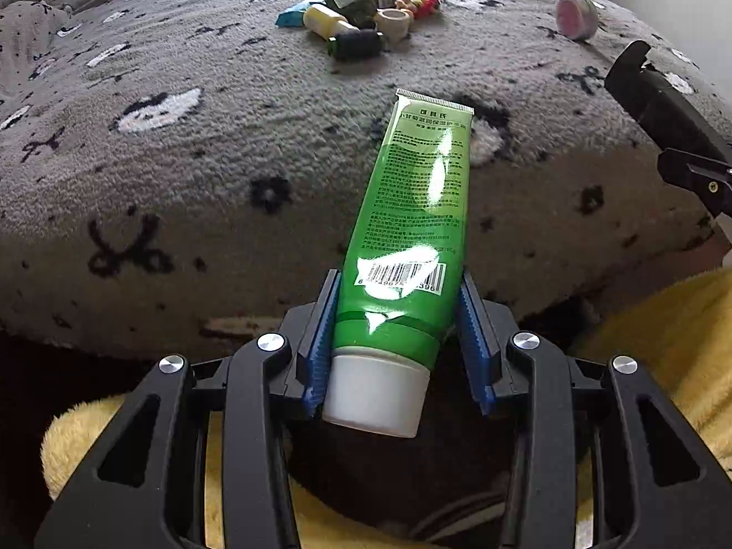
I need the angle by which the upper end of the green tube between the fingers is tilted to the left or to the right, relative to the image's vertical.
11° to the right.
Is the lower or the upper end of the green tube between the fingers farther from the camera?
The upper end.
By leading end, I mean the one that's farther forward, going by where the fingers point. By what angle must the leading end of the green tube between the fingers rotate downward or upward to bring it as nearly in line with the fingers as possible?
Turn it 29° downward.
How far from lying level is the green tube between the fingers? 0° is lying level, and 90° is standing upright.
4°.
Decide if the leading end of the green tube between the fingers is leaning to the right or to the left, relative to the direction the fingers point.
To the right.
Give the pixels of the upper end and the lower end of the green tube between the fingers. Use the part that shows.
(434, 94) and (370, 433)
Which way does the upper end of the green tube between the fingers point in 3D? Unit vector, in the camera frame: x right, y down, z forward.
(0.22, -0.84, 0.50)
